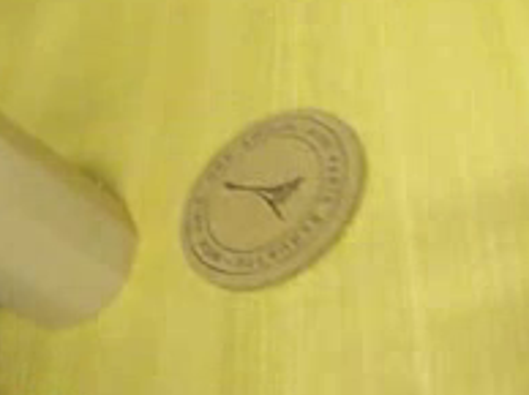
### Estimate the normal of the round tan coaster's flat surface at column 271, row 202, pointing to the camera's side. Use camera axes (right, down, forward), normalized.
x=-0.58, y=-0.48, z=-0.66

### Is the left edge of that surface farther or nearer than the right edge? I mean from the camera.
farther

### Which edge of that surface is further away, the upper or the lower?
the upper edge

